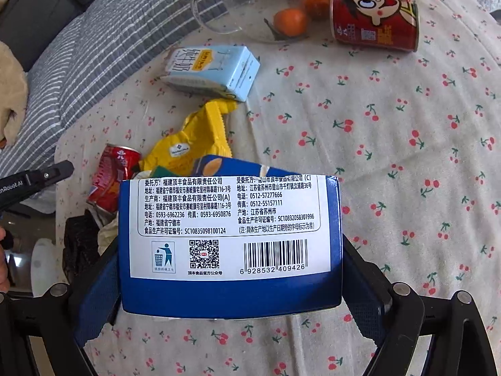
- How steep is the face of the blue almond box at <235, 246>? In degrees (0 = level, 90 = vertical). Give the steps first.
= Normal (right, down, forward): x=0.07, y=-0.16, z=-0.98
Up: x=-0.37, y=-0.22, z=-0.90
Result: 26 degrees
